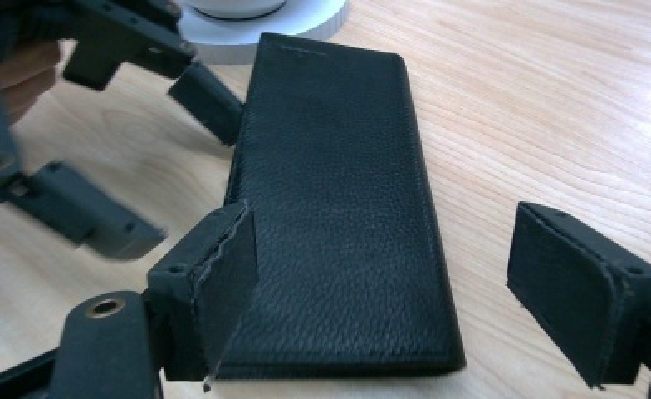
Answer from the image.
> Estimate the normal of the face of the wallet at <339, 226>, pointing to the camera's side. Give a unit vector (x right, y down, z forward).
[0.03, -0.59, -0.80]
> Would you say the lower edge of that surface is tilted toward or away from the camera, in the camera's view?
Toward
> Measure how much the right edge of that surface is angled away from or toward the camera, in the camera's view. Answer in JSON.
{"direction": "away", "degrees": 4}
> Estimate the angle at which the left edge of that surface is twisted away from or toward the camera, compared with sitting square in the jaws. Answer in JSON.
{"direction": "toward", "degrees": 4}
